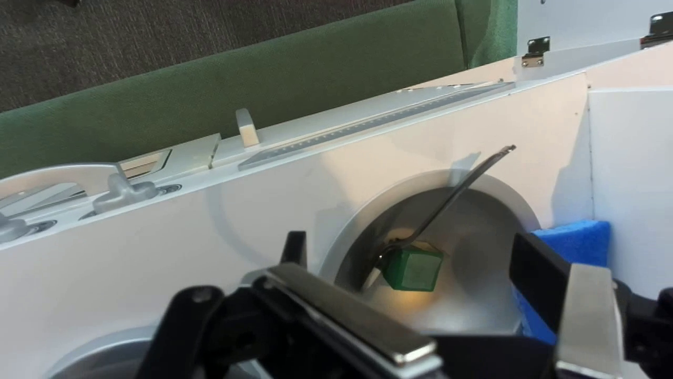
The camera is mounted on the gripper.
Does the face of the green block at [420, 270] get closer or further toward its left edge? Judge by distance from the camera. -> closer
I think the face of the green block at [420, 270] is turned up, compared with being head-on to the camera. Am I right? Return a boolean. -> false
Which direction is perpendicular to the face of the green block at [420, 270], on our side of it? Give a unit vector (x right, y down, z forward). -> (0.17, 0.21, -0.96)
